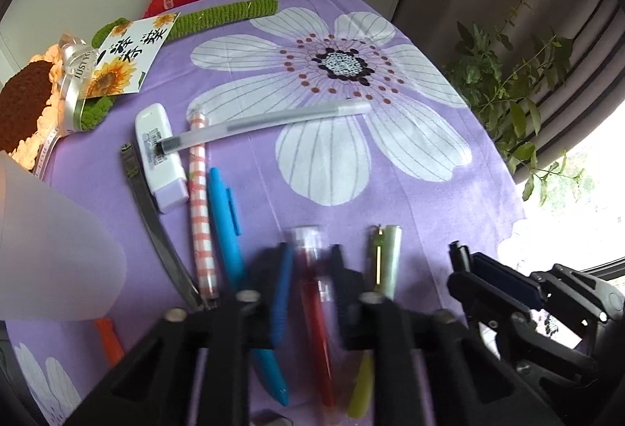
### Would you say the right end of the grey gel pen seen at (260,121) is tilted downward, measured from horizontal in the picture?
No.

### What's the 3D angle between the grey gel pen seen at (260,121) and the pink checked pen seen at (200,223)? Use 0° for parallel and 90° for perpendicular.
79°.

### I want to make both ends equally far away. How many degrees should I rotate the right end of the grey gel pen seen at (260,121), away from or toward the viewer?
Turn it toward the viewer by 18°.

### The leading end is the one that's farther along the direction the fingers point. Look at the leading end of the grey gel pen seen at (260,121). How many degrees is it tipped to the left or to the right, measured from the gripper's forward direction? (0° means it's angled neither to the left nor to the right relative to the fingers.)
Right by 64°.

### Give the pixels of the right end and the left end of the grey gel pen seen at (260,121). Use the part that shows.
(370,105) and (154,149)

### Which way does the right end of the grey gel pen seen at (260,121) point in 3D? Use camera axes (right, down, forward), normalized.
[0.88, -0.31, 0.35]

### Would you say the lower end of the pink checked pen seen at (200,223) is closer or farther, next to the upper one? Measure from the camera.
Closer.

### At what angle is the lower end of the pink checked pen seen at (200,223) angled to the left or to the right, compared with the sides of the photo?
Right by 5°.

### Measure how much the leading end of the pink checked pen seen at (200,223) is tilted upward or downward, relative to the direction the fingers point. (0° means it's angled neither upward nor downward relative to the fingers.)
Up by 55°.

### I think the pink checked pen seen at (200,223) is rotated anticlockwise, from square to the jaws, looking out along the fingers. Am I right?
Yes.

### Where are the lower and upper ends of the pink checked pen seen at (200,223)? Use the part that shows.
(210,301) and (198,143)

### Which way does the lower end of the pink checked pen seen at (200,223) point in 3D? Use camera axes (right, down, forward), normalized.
[0.21, 0.95, -0.24]

